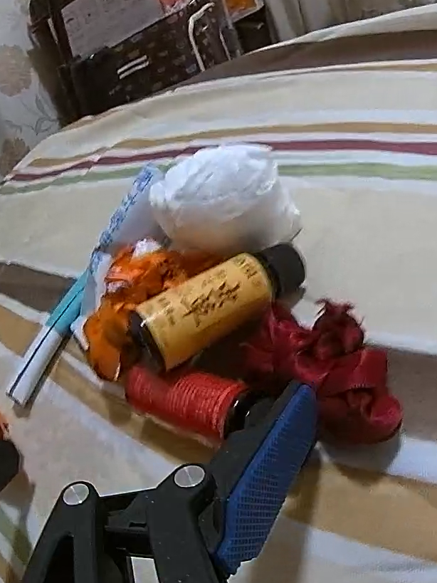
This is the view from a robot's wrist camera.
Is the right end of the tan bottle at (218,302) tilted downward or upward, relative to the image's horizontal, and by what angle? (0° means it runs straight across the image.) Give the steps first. Ends: right (301,257); left (138,349)
Result: Upward by 30°.
